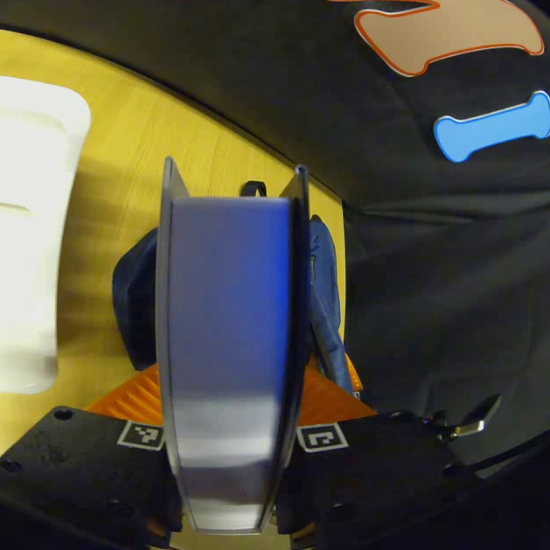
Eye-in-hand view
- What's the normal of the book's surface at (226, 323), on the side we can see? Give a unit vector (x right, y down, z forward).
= (0.20, 0.02, -0.98)
